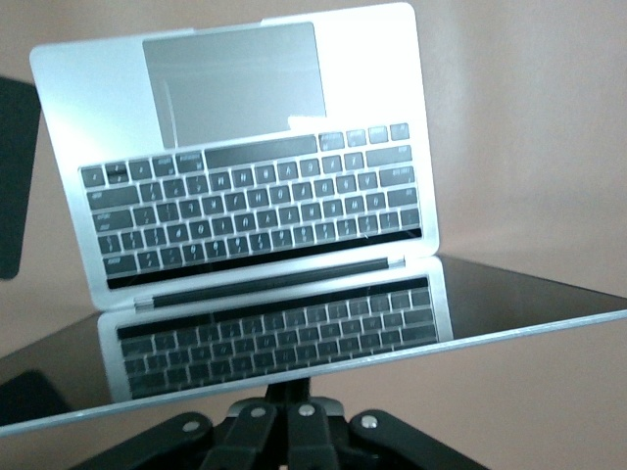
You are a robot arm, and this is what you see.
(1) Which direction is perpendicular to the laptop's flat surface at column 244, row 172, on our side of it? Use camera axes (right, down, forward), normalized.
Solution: [0.09, 0.12, -0.99]
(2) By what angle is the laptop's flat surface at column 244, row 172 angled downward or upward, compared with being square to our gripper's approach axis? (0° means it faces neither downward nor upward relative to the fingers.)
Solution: 3° down.
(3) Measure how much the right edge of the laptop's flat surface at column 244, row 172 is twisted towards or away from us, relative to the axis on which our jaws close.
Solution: 6° away.
